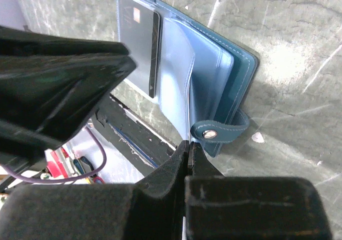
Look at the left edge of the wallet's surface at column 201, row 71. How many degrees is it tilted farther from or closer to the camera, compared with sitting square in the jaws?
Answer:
Farther from the camera by 46 degrees.
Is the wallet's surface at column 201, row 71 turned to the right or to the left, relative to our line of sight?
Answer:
To the left.
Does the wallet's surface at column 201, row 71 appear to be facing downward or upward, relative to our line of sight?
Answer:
Downward.
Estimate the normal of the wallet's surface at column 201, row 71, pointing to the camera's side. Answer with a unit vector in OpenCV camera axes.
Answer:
x=-0.80, y=0.29, z=-0.52
